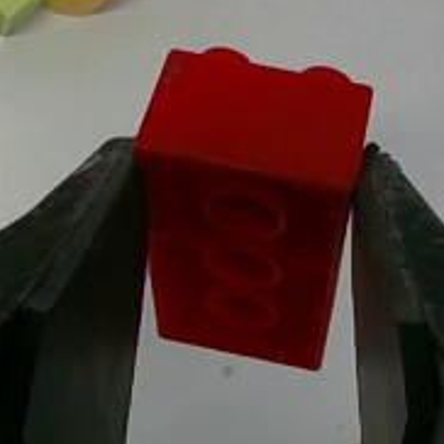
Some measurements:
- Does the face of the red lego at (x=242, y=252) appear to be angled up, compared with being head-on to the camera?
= No
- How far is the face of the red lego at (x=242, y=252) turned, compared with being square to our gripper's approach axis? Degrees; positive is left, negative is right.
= 9
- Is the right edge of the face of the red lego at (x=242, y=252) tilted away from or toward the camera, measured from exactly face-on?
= Toward
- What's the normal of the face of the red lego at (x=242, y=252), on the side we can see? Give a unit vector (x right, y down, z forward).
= [-0.21, 0.84, -0.51]
